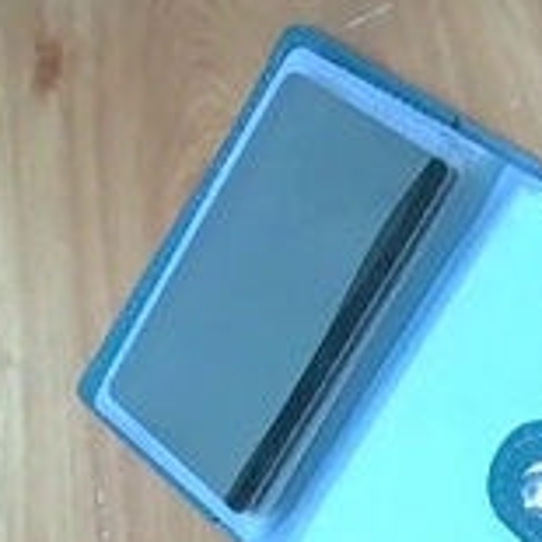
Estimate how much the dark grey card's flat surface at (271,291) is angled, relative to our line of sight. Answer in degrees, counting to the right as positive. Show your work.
Normal (right, down, forward): (-0.62, -0.27, -0.74)
Result: -40
